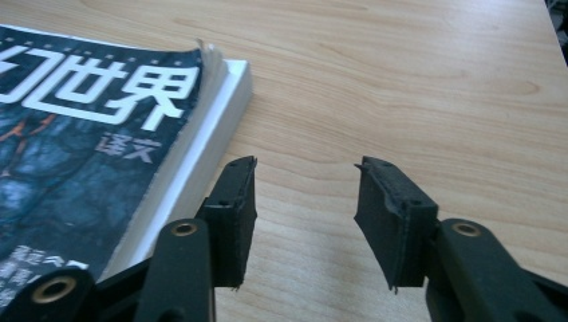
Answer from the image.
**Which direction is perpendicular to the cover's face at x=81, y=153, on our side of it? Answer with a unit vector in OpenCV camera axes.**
(-0.05, -0.55, -0.83)

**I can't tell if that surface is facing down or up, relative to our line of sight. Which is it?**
up

